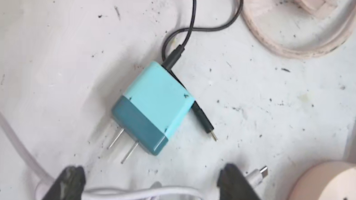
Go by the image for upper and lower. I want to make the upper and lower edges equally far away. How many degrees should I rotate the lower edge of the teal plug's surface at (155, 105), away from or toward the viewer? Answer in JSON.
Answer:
{"turn": "away", "degrees": 6}
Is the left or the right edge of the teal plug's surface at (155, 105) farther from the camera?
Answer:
The right edge.
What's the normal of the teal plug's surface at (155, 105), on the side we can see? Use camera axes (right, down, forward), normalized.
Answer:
x=0.26, y=-0.13, z=-0.96
